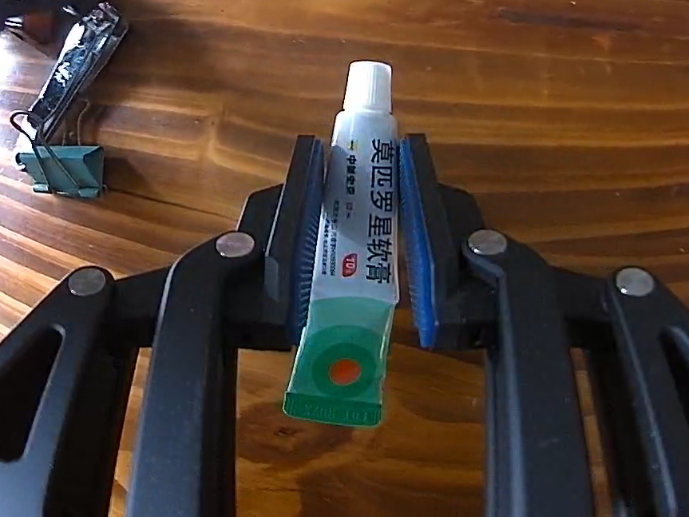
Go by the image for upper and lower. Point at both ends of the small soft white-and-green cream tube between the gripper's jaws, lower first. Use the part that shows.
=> 337,424 and 373,62
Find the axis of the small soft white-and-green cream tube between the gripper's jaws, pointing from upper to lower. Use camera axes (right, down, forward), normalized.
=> x=-0.10, y=0.94, z=-0.31
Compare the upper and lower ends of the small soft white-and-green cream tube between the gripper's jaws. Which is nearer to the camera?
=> the lower end
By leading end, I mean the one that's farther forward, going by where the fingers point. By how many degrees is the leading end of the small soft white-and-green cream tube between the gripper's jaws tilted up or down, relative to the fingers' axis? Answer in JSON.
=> {"direction": "up", "degrees": 30}
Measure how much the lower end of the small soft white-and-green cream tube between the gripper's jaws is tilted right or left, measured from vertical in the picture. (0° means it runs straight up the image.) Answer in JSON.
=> {"direction": "left", "degrees": 6}
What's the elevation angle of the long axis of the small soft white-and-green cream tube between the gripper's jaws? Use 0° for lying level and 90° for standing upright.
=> 21°
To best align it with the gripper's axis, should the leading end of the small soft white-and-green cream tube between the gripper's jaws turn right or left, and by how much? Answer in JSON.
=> {"turn": "left", "degrees": 6}
